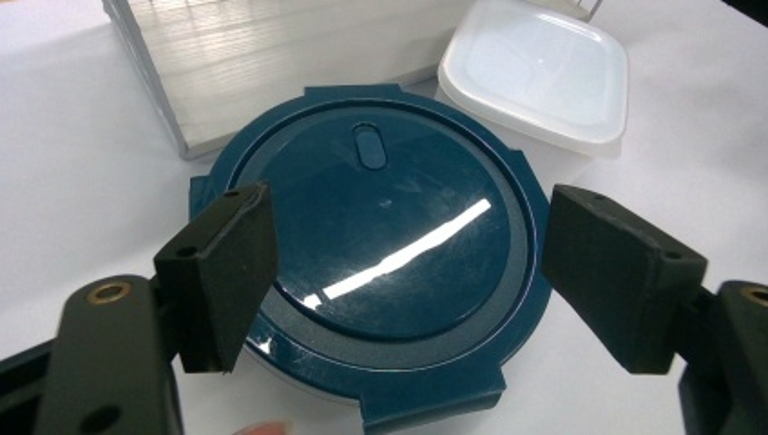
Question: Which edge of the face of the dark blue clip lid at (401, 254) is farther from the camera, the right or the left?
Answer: the right edge

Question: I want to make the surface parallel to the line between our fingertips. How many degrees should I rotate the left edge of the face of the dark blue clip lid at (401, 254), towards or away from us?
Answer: turn it away from us by 9 degrees

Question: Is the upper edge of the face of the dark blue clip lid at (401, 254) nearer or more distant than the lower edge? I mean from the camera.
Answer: more distant

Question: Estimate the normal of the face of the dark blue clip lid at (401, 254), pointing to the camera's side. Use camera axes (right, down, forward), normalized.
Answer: x=0.15, y=-0.50, z=-0.85

